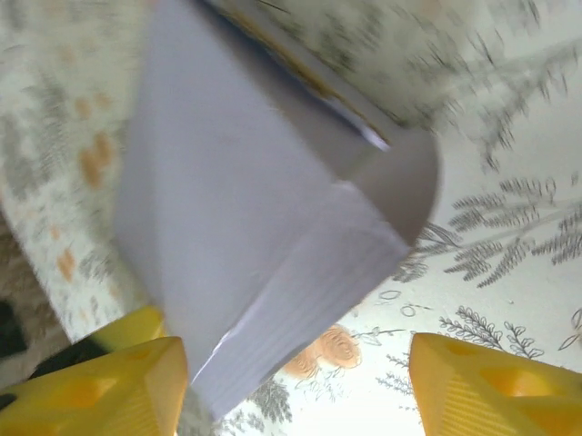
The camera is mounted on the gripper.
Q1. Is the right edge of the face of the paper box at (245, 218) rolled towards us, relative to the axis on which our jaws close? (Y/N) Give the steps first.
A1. Normal (right, down, forward): (-0.72, 0.22, -0.66)
Line between the fingertips: (1.00, -0.02, -0.01)
Result: Y

